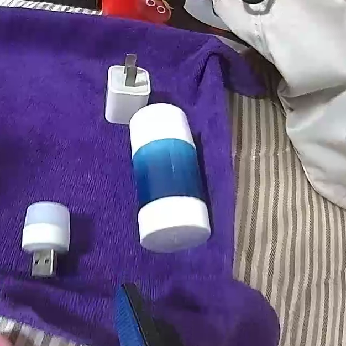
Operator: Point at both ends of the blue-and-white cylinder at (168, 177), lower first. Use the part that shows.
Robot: (177, 252) and (155, 103)
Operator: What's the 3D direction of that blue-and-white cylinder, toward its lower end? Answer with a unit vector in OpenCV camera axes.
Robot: (0.14, 0.85, -0.51)
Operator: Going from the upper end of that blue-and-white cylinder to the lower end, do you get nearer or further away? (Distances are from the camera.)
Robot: nearer
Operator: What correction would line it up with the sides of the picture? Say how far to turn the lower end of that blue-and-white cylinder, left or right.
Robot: turn it 9 deg left
